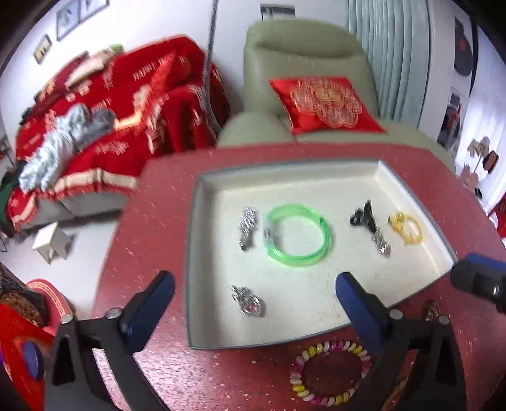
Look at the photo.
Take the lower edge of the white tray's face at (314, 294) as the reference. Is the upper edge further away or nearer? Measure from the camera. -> further away
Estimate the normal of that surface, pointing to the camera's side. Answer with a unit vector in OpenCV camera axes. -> x=-0.06, y=-0.72, z=-0.70
